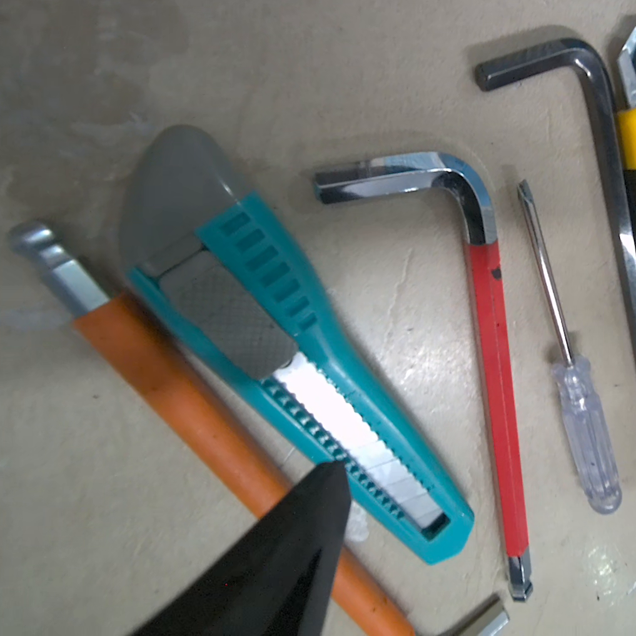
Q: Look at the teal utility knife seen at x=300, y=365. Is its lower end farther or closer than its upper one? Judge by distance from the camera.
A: Farther.
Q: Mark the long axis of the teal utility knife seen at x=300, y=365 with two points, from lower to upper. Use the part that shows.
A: x=460, y=550 and x=116, y=151
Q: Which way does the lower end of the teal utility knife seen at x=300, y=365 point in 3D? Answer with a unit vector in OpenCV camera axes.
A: (0.57, 0.74, 0.37)
